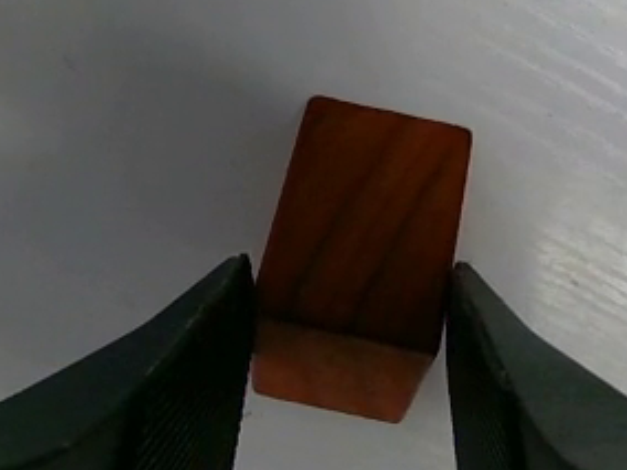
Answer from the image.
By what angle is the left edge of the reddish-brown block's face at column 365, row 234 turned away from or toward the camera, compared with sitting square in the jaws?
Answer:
2 degrees away from the camera.
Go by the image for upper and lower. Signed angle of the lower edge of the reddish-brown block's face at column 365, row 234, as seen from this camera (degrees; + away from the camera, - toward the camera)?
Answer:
-9
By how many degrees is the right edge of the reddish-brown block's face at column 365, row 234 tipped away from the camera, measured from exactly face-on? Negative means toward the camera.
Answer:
-3
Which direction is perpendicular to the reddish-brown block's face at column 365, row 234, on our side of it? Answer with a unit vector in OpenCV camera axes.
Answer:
[-0.12, -0.15, -0.98]
